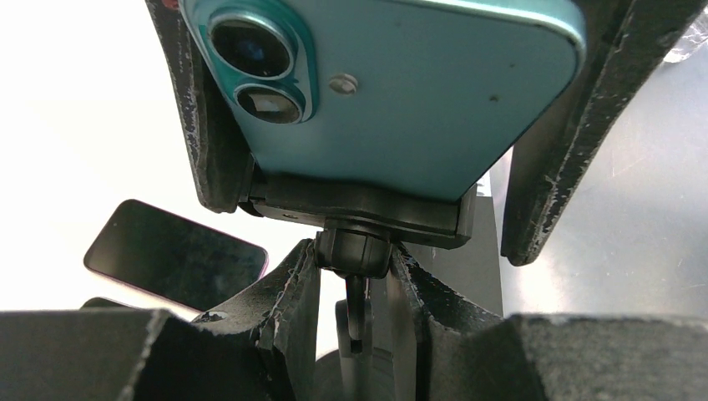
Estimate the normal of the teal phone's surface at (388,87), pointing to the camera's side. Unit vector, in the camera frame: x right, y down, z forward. (-0.12, 0.91, -0.40)
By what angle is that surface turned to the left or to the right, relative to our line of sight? to the left by 6 degrees
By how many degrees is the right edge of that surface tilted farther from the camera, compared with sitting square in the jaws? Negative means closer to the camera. -6
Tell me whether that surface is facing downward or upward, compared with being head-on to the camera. downward
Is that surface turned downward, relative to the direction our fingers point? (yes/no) yes
